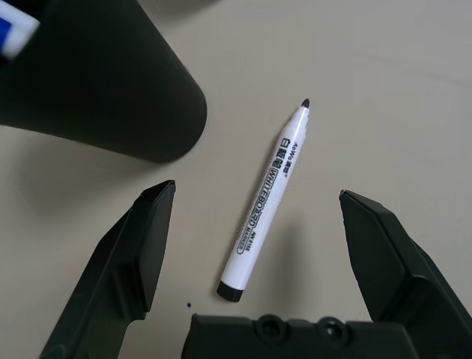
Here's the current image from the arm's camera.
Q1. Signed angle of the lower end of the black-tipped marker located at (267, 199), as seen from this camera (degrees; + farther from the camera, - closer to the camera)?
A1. 0

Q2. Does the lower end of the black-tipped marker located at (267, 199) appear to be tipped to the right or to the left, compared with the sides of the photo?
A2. left

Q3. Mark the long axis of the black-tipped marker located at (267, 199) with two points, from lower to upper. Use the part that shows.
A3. (226, 299) and (307, 99)

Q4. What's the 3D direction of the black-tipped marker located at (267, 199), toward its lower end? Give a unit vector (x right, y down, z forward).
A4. [-0.38, 0.93, -0.02]

